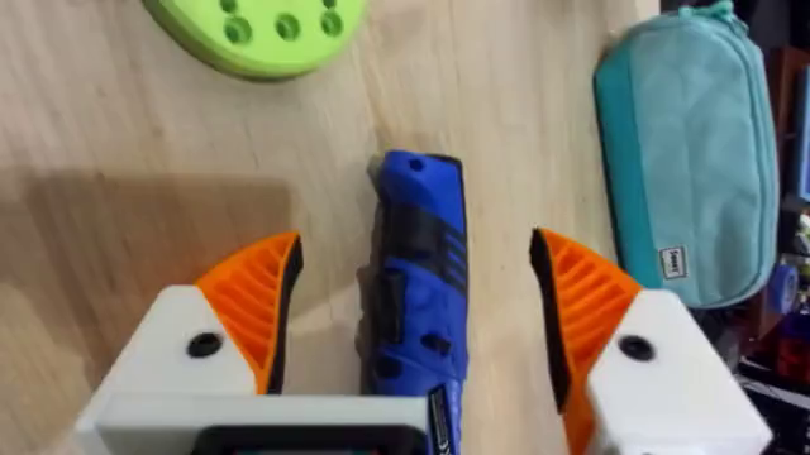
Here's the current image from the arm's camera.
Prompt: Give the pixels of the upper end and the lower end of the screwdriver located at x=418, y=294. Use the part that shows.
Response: x=422, y=151 and x=414, y=453

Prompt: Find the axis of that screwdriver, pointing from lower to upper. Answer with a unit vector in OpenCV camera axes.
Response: x=0.03, y=-1.00, z=0.00

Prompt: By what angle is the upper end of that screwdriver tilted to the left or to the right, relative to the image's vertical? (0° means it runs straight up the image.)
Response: 2 degrees right

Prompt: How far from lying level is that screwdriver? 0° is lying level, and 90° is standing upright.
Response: 6 degrees

